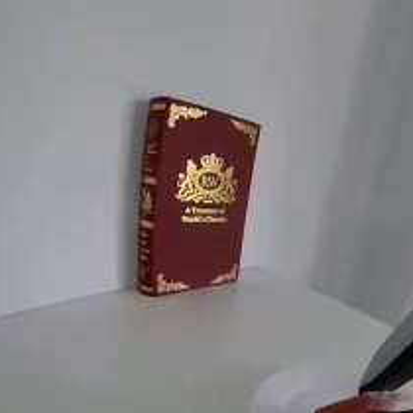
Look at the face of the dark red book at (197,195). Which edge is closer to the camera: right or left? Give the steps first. Normal (right, down, forward): [0.56, 0.16, -0.82]
Result: the left edge
